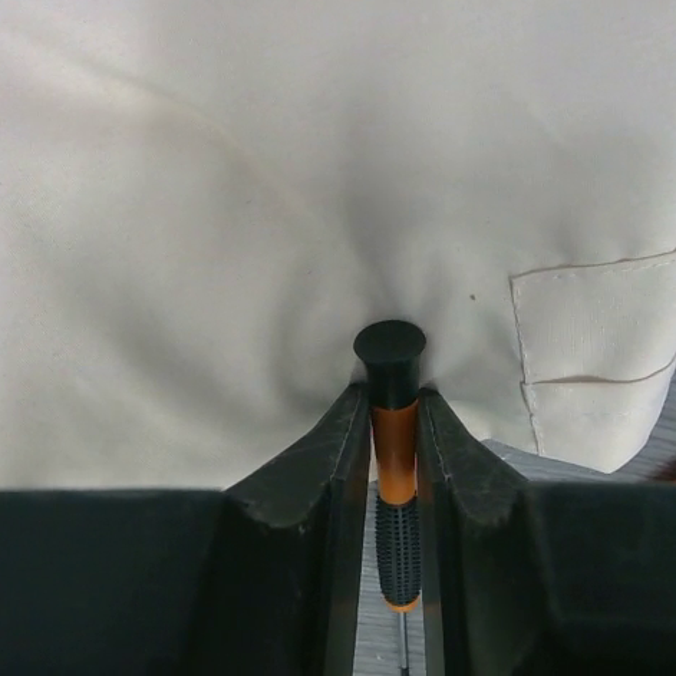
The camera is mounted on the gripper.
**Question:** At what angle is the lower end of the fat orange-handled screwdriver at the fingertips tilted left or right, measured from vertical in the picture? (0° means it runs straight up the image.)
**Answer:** 3 degrees right

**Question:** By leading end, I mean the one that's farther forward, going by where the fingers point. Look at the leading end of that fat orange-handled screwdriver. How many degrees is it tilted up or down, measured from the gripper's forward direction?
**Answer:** 71 degrees up

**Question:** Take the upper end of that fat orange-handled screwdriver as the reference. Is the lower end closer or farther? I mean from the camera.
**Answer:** farther

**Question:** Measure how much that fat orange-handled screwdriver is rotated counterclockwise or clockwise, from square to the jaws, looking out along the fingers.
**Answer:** 3 degrees counterclockwise

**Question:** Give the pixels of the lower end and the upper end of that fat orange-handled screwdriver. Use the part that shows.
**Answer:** (405, 675) and (387, 320)

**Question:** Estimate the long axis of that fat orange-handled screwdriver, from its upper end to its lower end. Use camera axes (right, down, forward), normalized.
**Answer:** [0.09, 0.85, 0.52]

